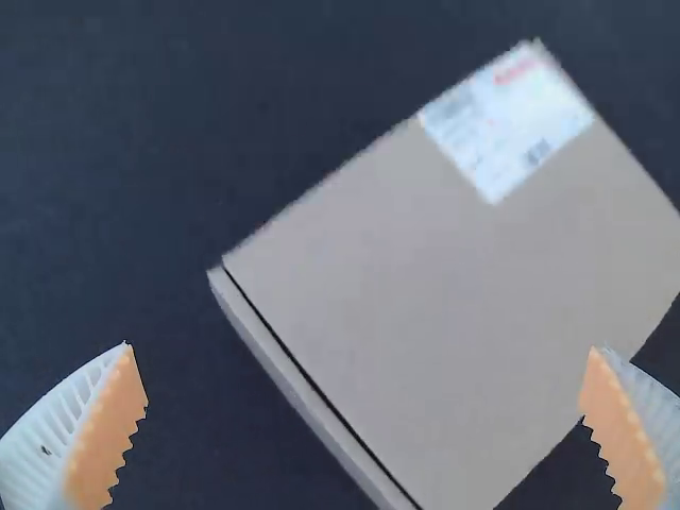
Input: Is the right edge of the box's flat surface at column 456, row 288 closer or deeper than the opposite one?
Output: Deeper
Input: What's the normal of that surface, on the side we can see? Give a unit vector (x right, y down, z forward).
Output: [0.08, -0.25, -0.97]
